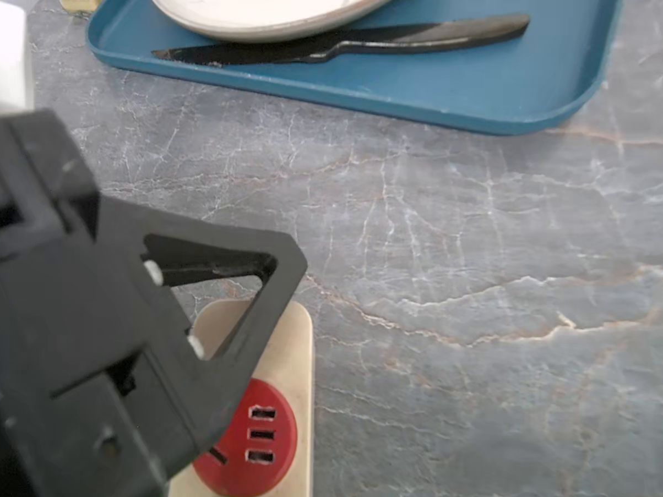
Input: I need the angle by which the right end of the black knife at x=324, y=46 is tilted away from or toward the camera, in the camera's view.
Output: Toward the camera by 7°
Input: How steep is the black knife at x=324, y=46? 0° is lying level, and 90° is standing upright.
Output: 0°
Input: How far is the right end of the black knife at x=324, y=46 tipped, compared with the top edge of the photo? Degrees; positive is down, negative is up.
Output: -5
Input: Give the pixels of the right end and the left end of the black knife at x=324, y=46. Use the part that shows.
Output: x=527, y=28 and x=153, y=61
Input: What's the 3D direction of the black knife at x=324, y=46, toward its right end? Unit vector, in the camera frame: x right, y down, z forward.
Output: (1.00, 0.07, -0.05)
